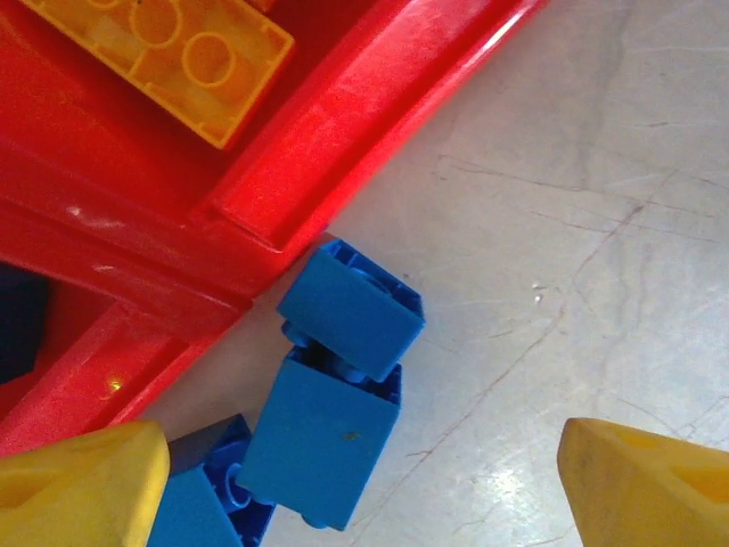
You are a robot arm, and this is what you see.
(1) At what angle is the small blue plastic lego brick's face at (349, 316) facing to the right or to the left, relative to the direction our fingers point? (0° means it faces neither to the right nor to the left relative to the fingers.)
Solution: 6 deg left
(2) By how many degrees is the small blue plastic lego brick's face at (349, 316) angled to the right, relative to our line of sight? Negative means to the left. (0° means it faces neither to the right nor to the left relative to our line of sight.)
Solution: -7
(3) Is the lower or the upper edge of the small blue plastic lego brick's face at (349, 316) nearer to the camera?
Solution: upper
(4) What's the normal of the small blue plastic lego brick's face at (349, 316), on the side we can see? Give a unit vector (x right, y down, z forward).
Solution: (-0.09, 0.13, -0.99)
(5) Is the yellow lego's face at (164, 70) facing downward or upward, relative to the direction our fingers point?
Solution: up
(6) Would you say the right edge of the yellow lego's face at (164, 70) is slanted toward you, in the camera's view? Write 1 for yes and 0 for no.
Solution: 1
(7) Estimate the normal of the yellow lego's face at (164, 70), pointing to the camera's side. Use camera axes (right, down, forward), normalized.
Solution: (-0.09, 0.16, -0.98)
